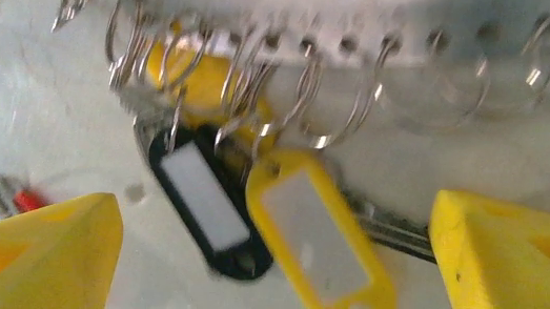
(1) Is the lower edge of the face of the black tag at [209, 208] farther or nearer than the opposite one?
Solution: farther
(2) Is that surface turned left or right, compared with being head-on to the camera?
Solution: left
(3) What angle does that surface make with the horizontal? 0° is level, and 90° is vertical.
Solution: 6°
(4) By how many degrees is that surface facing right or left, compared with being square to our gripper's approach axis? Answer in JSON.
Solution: {"direction": "left", "degrees": 19}
